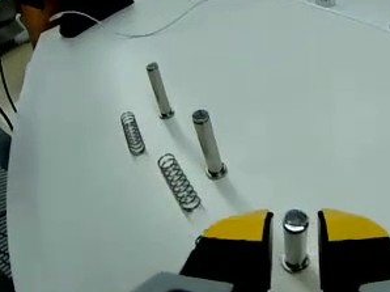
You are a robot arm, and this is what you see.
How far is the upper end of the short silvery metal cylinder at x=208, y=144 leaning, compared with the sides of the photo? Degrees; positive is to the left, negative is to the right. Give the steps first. Ends: upper x=198, y=110; lower x=218, y=177
Result: 16
